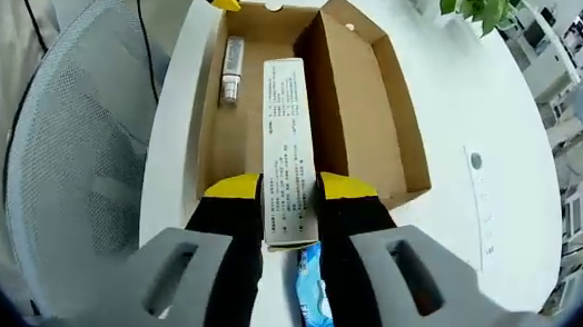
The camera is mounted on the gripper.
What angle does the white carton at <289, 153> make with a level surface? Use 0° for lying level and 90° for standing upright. 4 degrees
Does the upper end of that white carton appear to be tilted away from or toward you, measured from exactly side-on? away from me
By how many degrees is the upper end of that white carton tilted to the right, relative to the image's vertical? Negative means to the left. -4
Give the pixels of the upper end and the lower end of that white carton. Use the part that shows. <283, 58> and <295, 247>
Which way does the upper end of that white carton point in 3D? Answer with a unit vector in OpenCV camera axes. (-0.06, -0.95, 0.30)
